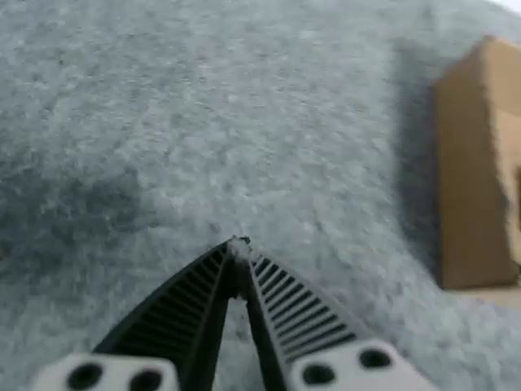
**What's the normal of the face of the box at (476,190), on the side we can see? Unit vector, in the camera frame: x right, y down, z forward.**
[-0.96, -0.23, -0.18]

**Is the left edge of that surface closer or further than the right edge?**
Further.

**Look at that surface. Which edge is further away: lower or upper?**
Upper.

